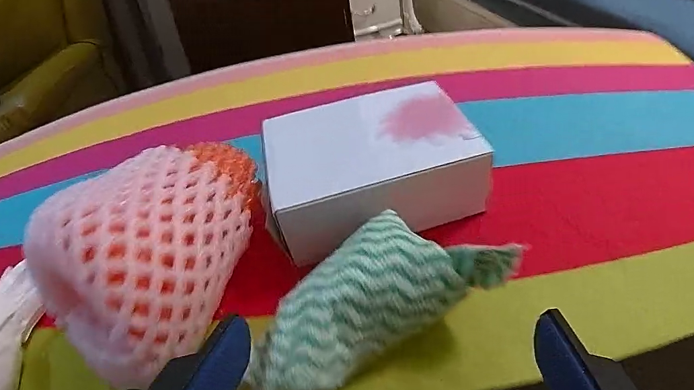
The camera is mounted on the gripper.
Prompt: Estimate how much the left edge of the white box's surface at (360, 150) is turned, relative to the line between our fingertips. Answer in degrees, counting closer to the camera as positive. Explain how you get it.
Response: Normal (right, down, forward): [-0.17, -0.71, -0.68]
Line between the fingertips: [0.99, 0.00, -0.11]
Result: -5

